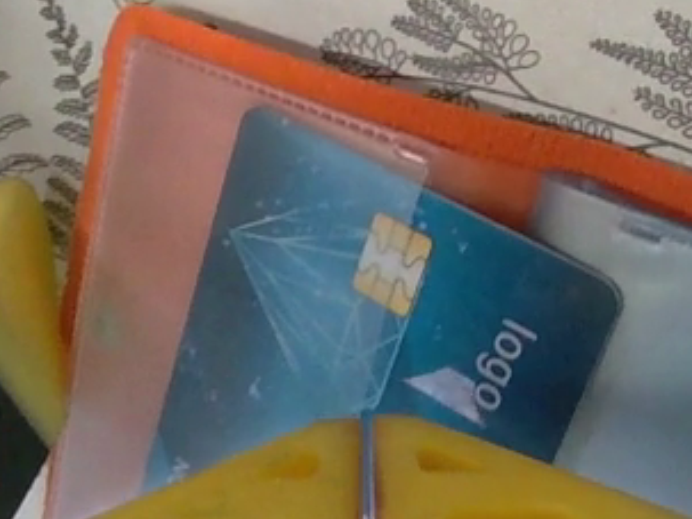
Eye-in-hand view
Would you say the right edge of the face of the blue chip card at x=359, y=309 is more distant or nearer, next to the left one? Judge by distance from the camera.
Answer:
Nearer.
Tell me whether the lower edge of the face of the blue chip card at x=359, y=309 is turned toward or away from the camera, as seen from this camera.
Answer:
Away.
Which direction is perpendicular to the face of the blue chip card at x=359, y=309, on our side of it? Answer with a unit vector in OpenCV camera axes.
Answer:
[-0.55, 0.19, -0.81]
